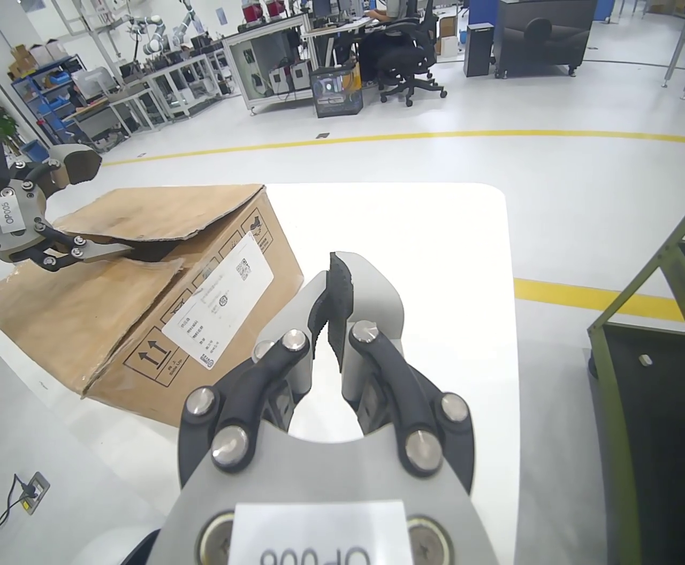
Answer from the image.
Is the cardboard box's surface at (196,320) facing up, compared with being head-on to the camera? Nope
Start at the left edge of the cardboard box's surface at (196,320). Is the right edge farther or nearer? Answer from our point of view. Farther
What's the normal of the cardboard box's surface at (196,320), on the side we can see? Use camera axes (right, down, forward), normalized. (0.91, 0.16, -0.38)
